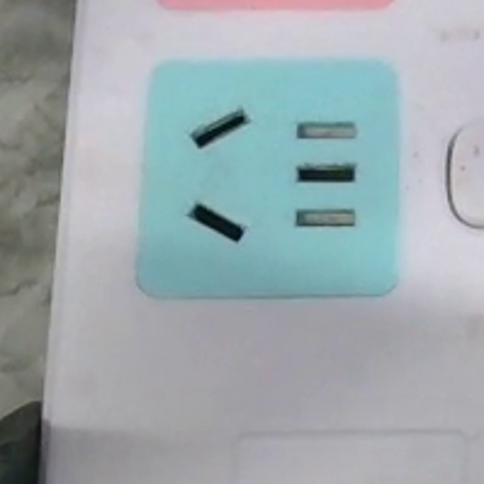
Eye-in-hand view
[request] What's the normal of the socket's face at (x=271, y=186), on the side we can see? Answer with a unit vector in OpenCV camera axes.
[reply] x=-0.16, y=-0.37, z=-0.92
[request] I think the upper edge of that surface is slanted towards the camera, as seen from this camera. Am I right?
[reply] No
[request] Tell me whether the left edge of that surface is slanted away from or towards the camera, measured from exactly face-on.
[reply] Away
